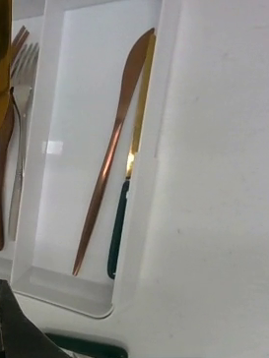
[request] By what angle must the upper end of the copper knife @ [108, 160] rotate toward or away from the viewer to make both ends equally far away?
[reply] turn it toward the viewer by 3 degrees
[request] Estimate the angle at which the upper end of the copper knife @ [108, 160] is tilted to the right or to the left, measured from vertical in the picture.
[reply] right by 16 degrees
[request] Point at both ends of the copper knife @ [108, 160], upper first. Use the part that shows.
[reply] [145, 27] and [75, 275]
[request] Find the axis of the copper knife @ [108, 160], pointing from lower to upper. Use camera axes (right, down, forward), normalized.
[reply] [0.26, -0.97, 0.02]
